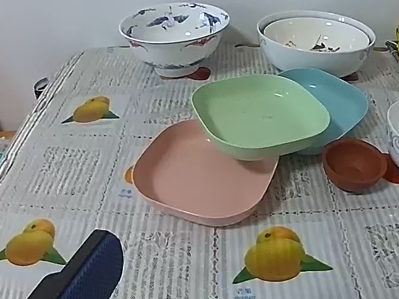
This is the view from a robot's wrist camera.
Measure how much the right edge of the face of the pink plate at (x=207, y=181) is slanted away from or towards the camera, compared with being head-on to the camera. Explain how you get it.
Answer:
Normal (right, down, forward): x=-0.13, y=-0.71, z=-0.70
Result: Towards the camera by 9°
